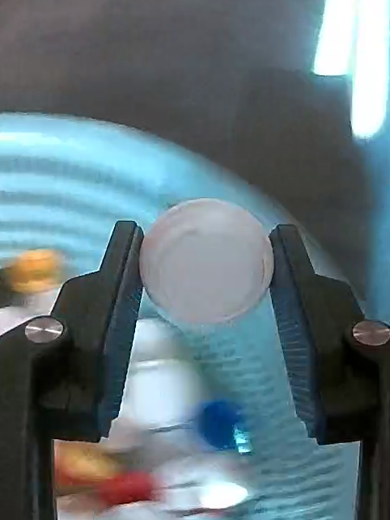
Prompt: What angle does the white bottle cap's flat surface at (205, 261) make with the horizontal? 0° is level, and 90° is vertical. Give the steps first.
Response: Normal (right, down, forward): [0.00, -0.07, -1.00]
Up: [0.08, -0.52, -0.85]
Result: 28°

